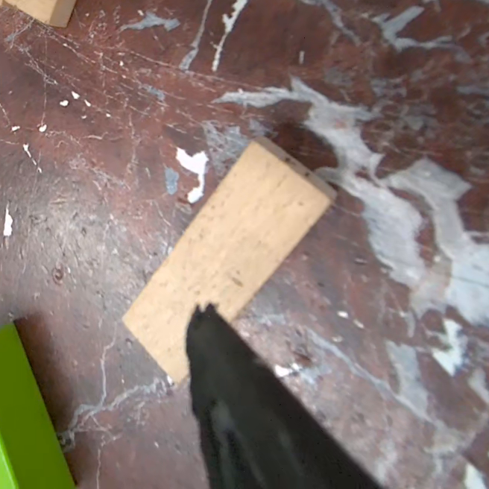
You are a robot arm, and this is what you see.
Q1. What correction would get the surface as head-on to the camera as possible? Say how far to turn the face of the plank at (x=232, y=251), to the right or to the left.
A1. turn it right by 16 degrees

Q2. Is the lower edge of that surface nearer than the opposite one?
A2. no

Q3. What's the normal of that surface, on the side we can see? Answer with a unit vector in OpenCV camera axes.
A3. [-0.25, 0.25, -0.93]

